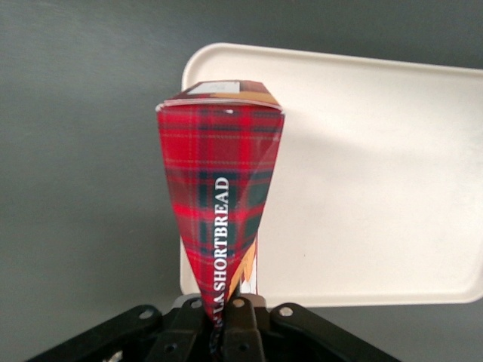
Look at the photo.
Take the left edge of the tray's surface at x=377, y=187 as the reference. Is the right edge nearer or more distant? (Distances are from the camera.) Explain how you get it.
Normal (right, down, forward): [0.11, 0.29, -0.95]
Result: more distant
